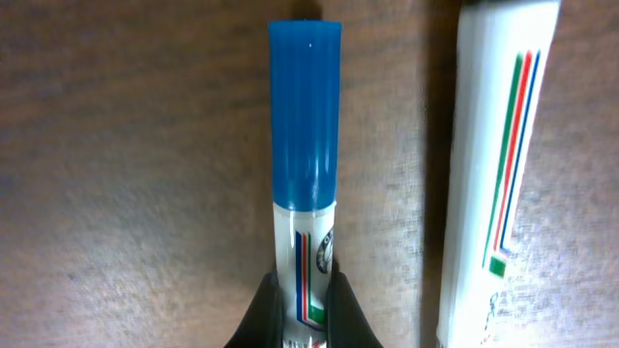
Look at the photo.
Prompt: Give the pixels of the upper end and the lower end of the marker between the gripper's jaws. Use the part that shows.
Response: <309, 20> and <301, 347>

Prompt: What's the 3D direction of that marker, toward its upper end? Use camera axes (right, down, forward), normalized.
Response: [0.02, -0.93, -0.36]

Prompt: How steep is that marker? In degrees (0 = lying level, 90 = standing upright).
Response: 4 degrees

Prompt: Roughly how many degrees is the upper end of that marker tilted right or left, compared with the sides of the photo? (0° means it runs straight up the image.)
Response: right by 1 degree

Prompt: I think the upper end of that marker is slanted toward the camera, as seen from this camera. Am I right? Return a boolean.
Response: true

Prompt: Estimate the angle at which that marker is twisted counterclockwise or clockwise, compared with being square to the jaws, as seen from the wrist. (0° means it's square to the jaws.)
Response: clockwise by 1 degree

